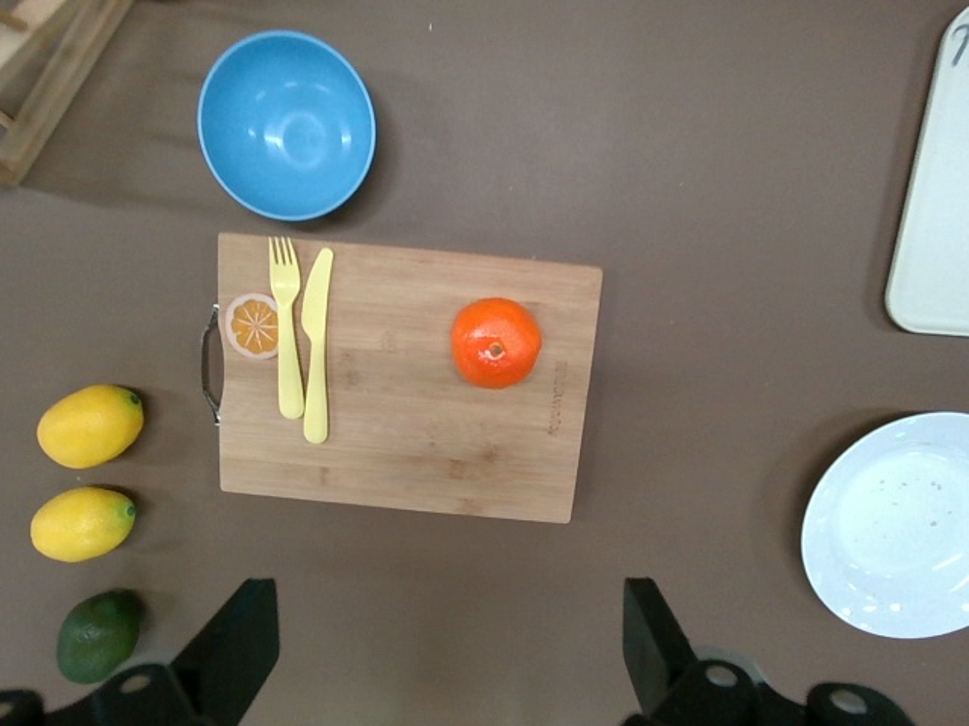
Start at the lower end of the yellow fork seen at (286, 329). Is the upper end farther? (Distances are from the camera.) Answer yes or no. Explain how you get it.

Ends: upper (282, 238); lower (291, 418)
Axis, lower to upper (right, down, forward): [0.02, -0.98, -0.20]
Result: no

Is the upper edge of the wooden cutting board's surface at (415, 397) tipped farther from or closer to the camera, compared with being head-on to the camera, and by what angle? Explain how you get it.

Normal (right, down, forward): [-0.03, 0.20, -0.98]
Result: 15 degrees closer to the camera

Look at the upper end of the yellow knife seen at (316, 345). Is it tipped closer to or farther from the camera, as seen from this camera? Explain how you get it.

Ends: upper (317, 247); lower (316, 442)
Axis, lower to upper (right, down, forward): [0.06, -0.98, -0.19]
Result: closer to the camera

